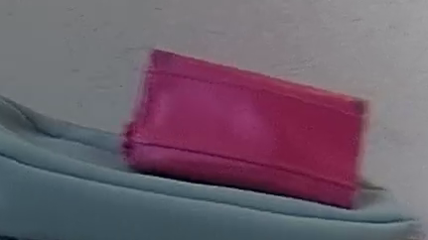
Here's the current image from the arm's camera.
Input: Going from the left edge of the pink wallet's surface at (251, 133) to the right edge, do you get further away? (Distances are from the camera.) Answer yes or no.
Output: yes
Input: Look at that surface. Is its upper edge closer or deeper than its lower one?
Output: deeper
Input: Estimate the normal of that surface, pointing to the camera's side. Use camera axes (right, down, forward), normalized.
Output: [0.18, -0.24, -0.95]
